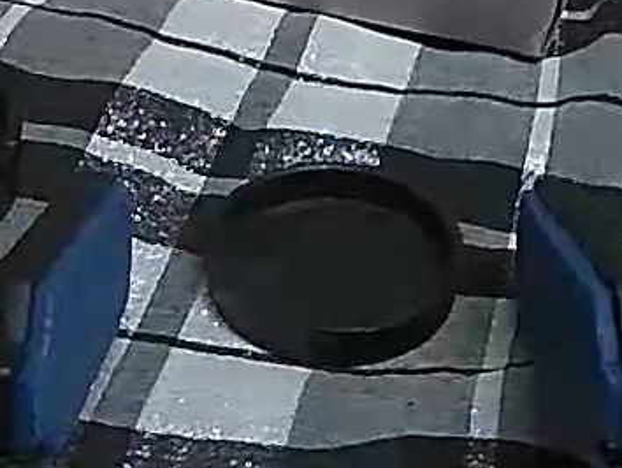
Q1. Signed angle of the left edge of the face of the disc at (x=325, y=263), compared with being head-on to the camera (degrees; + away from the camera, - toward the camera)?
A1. -3

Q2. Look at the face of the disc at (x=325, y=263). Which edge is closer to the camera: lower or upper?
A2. lower

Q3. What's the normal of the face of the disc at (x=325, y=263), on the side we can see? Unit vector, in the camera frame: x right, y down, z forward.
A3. (0.03, -0.75, -0.66)

